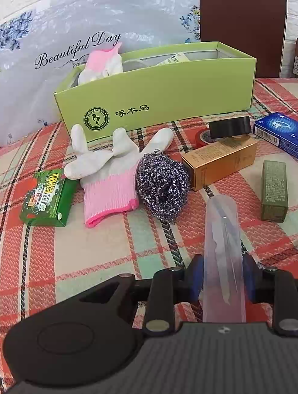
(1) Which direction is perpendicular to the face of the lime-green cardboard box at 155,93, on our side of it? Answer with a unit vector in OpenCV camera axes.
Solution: [0.15, 0.73, -0.67]
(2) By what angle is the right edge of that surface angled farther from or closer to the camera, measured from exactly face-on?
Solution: 8° farther
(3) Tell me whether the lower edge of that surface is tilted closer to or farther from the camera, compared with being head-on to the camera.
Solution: farther
